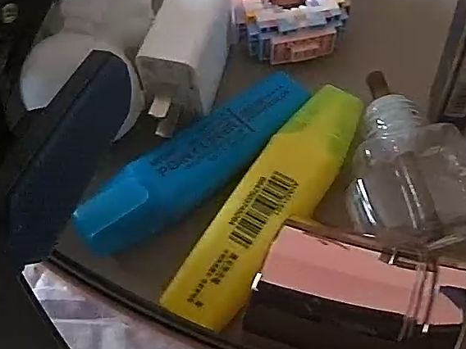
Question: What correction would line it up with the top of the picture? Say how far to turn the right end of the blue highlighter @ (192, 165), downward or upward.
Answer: Turn it 38° downward.

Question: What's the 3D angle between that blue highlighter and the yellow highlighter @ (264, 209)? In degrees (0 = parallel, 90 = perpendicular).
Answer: 10°.

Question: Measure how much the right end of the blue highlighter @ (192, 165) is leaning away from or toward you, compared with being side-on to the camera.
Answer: 18° away from me.

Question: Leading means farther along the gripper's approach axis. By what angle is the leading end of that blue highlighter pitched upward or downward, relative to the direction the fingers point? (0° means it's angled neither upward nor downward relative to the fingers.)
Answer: 11° upward.

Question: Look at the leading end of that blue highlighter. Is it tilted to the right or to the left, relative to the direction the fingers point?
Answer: To the right.

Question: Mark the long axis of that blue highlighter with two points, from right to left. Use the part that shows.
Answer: (299, 78) and (84, 245)

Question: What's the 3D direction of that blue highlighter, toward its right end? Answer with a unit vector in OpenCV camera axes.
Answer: [0.70, -0.63, 0.34]

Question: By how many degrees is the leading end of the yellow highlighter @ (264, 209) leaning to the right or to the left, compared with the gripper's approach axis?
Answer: 29° to the right.

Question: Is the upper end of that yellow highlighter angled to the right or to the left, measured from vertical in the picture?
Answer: To the right.

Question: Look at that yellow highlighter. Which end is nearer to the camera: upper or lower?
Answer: The lower end.

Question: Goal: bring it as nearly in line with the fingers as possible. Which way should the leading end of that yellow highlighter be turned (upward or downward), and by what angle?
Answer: Turn it 17° downward.

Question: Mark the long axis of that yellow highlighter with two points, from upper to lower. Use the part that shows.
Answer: (347, 93) and (177, 319)

